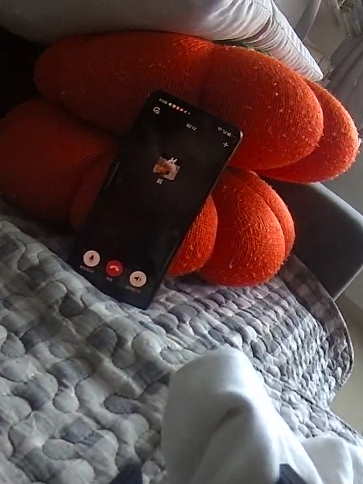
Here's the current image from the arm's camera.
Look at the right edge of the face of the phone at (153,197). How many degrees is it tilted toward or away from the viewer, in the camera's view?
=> Away by 1 degree.
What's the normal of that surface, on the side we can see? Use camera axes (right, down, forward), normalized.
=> (0.08, 0.16, -0.98)
